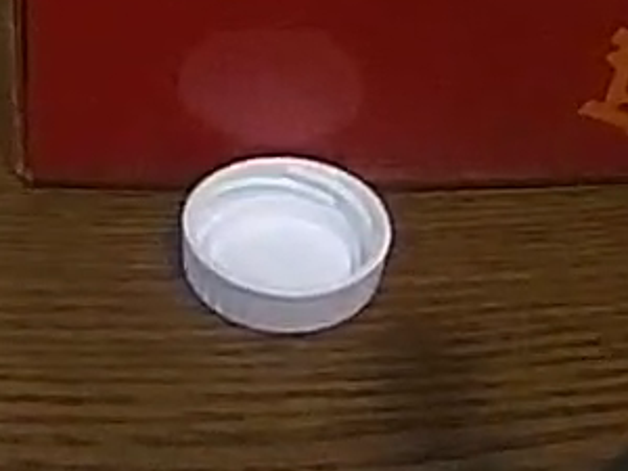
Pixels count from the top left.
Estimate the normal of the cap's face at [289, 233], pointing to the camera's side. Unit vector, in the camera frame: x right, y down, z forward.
[0.11, -0.66, -0.75]
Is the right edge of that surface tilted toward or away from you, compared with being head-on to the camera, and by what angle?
Away by 8 degrees
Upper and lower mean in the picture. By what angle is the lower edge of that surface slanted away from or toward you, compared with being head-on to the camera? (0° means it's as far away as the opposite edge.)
Toward by 41 degrees
